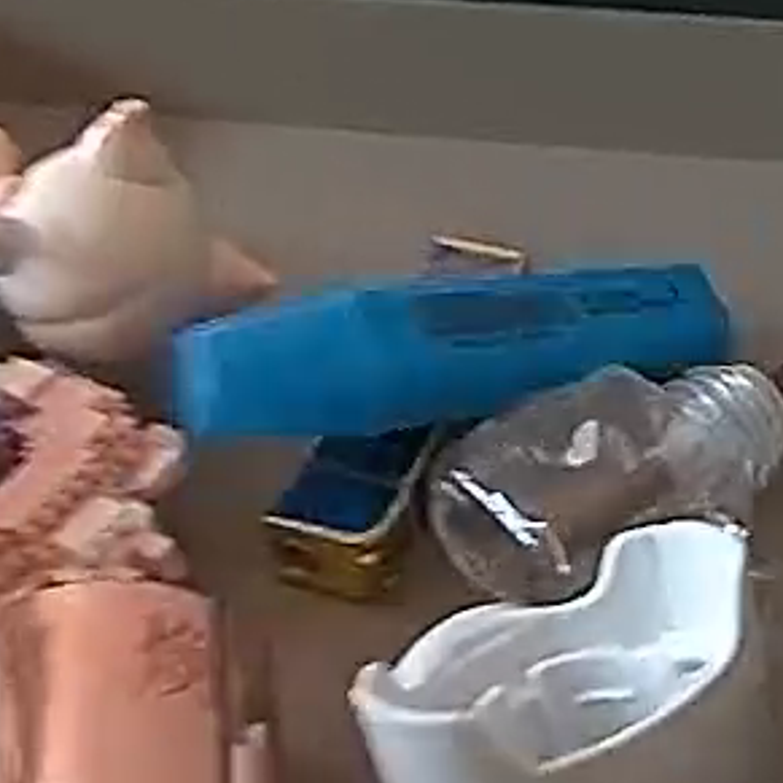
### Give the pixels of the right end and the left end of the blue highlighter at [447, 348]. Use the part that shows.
[727, 296] and [166, 393]

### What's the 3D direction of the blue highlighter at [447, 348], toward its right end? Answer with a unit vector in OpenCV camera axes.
[0.93, -0.16, 0.32]

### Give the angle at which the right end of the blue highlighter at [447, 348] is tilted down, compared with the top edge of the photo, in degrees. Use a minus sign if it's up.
-10

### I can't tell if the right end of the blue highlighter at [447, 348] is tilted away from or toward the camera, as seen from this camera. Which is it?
away from the camera

